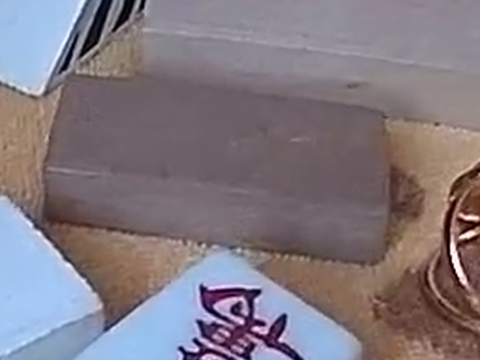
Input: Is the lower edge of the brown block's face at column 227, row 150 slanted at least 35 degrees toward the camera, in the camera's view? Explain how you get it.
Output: Normal (right, down, forward): [0.09, -0.71, -0.70]
Result: yes
